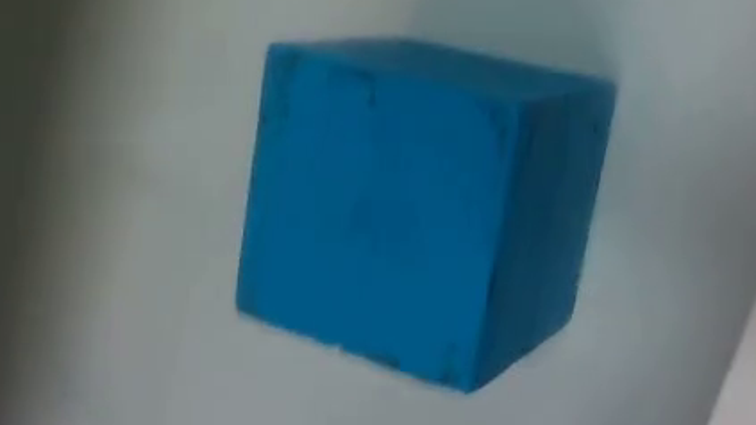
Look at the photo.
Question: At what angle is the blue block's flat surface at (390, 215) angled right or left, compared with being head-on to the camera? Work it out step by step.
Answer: Normal (right, down, forward): [-0.47, 0.17, -0.87]
Result: 28° left

